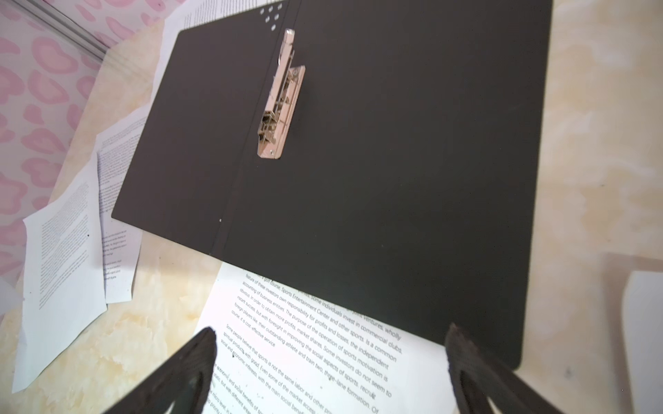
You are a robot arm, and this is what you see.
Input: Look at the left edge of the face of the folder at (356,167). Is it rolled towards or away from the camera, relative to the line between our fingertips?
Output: Away.
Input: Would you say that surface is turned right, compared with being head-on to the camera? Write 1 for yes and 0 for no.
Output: 0
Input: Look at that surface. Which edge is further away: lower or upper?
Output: Upper.
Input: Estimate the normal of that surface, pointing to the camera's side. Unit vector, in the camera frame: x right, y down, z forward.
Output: [-0.41, -0.27, -0.87]
